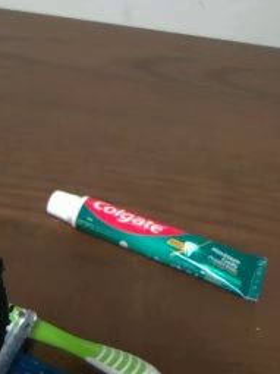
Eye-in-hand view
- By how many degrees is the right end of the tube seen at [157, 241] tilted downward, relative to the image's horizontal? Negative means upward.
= 21
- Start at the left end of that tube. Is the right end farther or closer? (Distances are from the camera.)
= Closer.
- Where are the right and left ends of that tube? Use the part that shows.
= [263, 281] and [49, 200]
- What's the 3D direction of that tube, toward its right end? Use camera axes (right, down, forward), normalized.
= (0.91, 0.35, -0.21)
